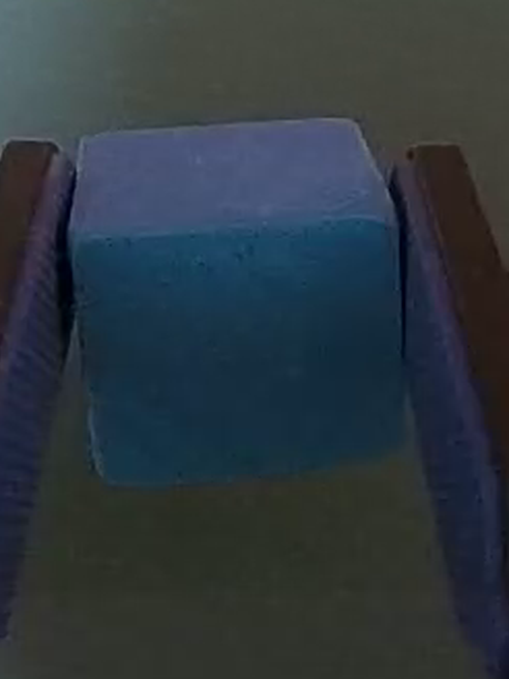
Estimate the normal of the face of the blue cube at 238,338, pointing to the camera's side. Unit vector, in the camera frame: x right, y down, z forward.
x=0.09, y=0.48, z=-0.87
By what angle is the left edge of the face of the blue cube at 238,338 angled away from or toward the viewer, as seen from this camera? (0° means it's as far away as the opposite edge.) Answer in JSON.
{"direction": "toward", "degrees": 5}
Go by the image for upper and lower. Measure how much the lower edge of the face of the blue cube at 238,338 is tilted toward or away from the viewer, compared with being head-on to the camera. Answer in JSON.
{"direction": "away", "degrees": 29}
